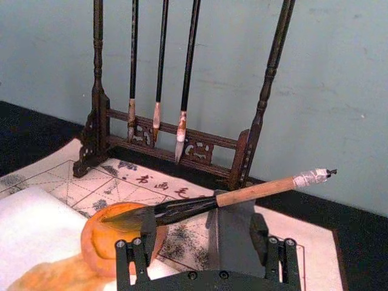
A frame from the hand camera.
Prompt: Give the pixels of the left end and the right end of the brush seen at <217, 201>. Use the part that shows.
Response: <101, 227> and <337, 172>

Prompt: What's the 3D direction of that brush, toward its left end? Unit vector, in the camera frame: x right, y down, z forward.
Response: x=-0.94, y=0.28, z=0.21

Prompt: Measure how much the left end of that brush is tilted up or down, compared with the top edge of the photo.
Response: Down by 13°

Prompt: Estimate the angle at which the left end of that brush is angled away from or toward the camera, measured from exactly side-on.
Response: Away from the camera by 12°

